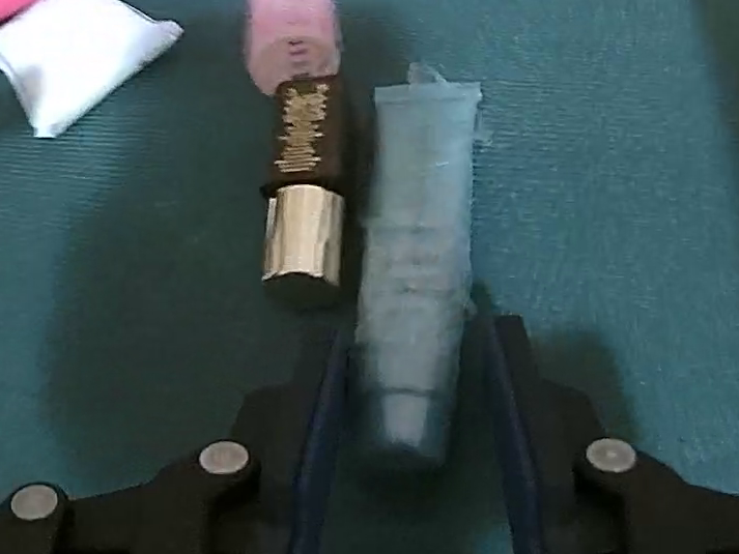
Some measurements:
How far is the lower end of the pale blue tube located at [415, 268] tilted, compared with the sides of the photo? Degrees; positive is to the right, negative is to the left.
-3

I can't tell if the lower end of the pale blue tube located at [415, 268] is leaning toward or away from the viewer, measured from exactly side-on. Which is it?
Toward.

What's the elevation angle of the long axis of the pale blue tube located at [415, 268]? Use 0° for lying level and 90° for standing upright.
0 degrees.

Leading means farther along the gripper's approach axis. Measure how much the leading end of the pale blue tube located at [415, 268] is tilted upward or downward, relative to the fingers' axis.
38 degrees up.

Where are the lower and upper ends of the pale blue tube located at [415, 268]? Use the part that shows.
[406, 470] and [424, 66]

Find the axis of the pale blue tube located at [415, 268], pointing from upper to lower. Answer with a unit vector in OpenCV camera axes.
x=-0.08, y=0.89, z=-0.45

